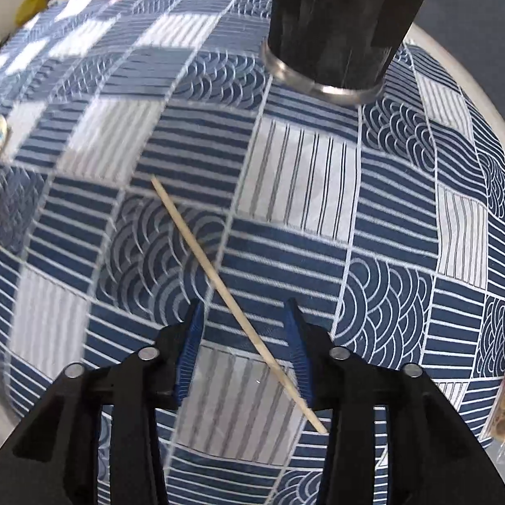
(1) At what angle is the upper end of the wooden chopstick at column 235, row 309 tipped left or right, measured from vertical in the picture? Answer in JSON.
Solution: {"direction": "left", "degrees": 34}
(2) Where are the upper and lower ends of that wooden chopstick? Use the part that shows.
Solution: column 152, row 176 and column 325, row 434
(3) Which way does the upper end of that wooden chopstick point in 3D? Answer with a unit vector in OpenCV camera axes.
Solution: x=-0.56, y=-0.82, z=0.11
